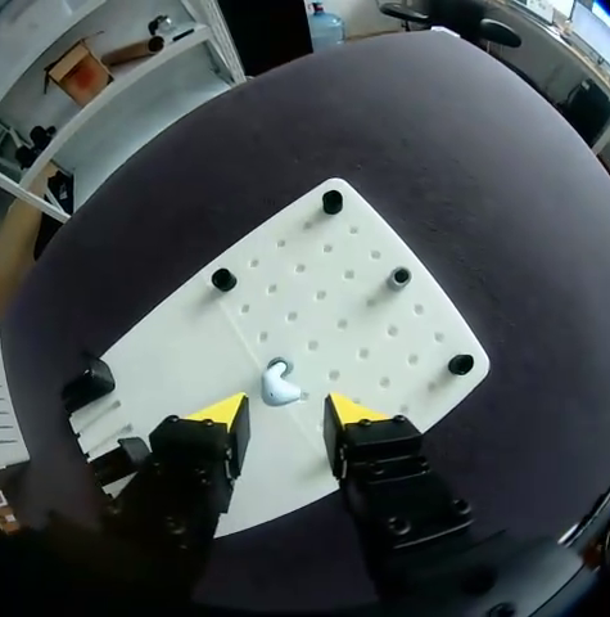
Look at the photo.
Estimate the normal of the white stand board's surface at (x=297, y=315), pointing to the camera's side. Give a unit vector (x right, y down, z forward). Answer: x=-0.11, y=-0.18, z=-0.98
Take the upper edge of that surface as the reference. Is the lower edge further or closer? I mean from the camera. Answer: closer
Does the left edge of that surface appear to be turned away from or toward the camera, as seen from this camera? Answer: away
